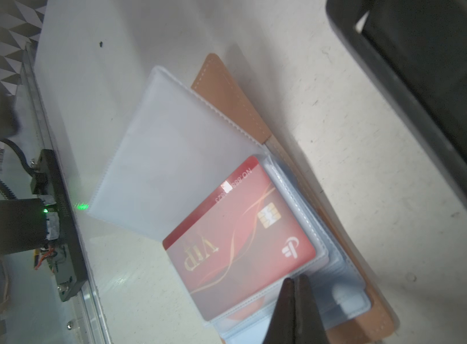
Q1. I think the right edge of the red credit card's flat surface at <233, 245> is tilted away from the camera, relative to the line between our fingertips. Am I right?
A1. nope

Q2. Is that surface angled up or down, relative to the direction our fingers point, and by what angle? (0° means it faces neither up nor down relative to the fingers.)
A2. up by 22 degrees

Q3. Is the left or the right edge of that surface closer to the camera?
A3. the right edge

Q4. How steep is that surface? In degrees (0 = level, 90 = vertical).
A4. 6 degrees

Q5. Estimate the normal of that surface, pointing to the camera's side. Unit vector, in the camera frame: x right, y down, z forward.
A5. x=-0.58, y=0.04, z=-0.81

